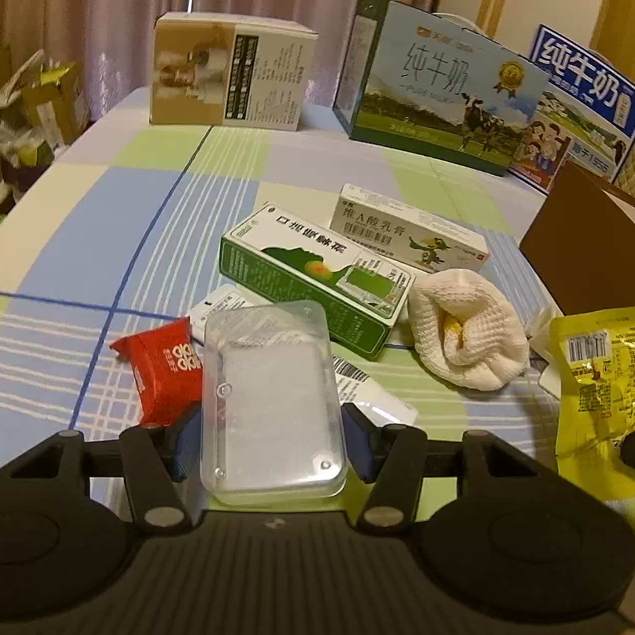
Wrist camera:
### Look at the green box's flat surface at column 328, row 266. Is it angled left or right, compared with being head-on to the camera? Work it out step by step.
Normal (right, down, forward): x=0.23, y=-0.63, z=-0.74
Result: right

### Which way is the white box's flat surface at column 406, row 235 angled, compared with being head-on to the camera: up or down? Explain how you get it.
Normal (right, down, forward): x=-0.21, y=0.69, z=-0.69
Result: down

